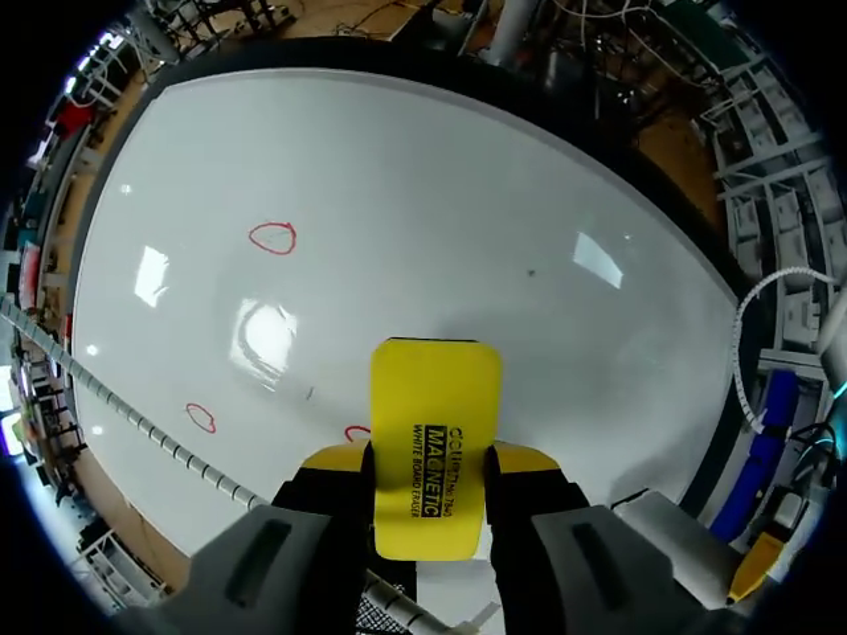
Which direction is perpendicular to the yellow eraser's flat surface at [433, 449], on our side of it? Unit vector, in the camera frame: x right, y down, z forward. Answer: [-0.01, -0.09, -1.00]
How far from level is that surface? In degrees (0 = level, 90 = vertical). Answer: 6 degrees.
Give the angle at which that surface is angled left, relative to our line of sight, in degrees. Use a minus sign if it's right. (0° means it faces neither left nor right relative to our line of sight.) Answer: -2
